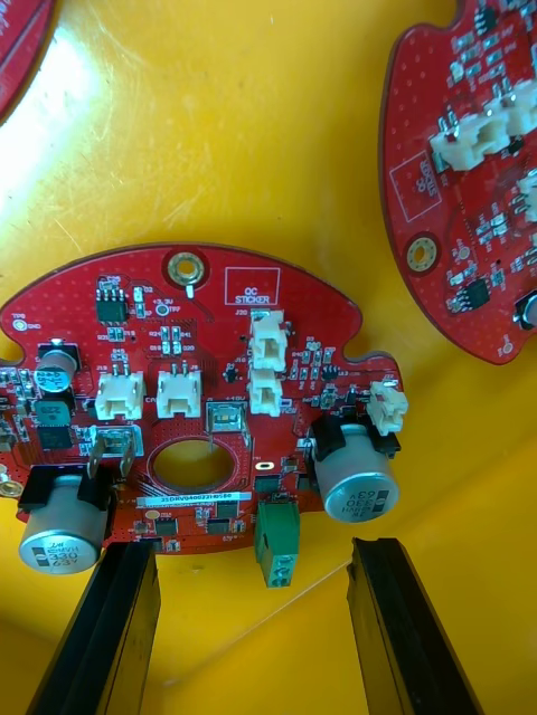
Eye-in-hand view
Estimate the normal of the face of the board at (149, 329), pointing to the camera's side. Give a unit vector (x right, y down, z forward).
[0.14, 0.55, -0.82]
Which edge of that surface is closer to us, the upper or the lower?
upper
